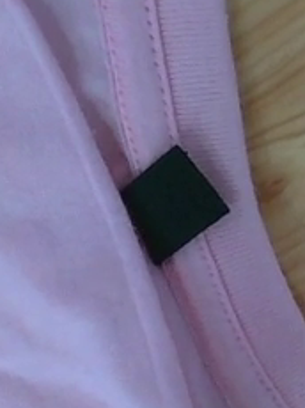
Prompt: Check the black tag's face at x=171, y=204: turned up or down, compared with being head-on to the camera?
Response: down

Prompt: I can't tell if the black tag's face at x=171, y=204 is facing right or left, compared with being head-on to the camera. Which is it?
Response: left

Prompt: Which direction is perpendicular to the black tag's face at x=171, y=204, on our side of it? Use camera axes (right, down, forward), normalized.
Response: (-0.20, 0.30, -0.93)

